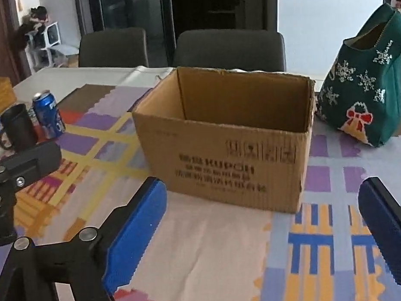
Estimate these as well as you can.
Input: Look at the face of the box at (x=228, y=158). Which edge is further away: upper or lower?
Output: lower
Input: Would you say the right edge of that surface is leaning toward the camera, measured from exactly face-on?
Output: yep
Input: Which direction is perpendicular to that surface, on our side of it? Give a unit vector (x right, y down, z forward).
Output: (-0.38, 0.65, -0.66)
